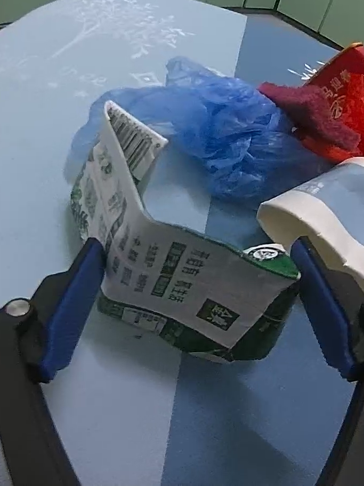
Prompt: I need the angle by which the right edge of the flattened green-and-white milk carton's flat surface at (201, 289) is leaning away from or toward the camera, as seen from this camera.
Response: Toward the camera by 15°

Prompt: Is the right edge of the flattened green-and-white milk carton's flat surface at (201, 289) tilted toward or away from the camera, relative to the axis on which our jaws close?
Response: Toward the camera

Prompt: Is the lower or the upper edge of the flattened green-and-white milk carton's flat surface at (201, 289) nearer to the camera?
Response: The upper edge

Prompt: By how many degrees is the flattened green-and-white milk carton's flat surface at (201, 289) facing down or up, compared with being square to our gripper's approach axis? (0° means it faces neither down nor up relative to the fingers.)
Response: Down by 5°

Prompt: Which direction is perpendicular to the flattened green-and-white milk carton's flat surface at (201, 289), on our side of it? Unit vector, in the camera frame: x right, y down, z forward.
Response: [-0.24, 0.57, -0.79]

